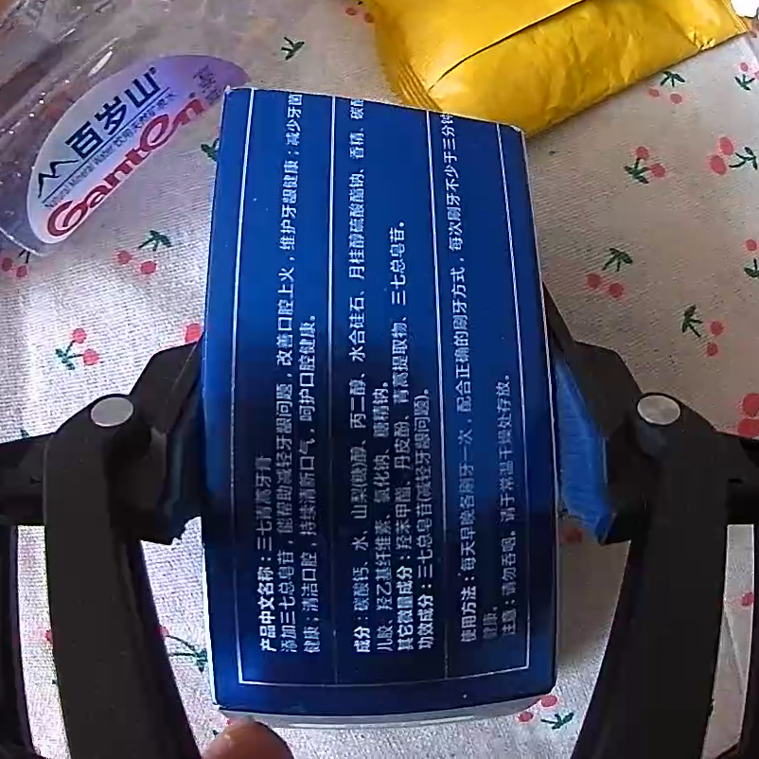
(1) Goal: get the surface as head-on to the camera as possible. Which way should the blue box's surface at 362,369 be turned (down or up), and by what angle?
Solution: turn it 5 degrees down
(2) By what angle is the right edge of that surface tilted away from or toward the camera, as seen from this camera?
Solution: 7 degrees away from the camera
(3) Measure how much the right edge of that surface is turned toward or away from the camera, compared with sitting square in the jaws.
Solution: 8 degrees away from the camera
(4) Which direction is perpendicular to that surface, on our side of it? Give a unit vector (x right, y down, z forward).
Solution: [0.15, -0.07, -0.99]
